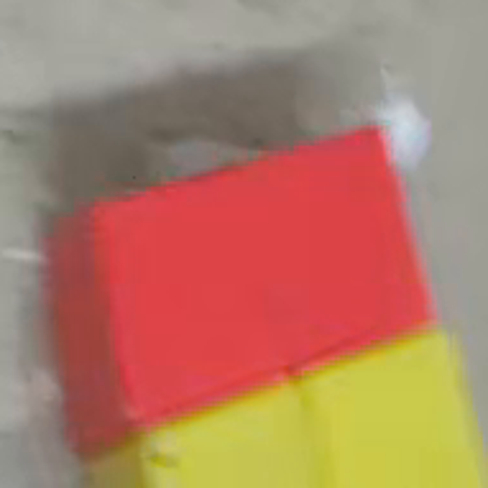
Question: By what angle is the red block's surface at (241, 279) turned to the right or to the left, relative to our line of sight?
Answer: 25° to the right

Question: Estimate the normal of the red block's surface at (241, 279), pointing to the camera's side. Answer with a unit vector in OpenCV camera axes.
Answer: x=0.41, y=-0.20, z=-0.89

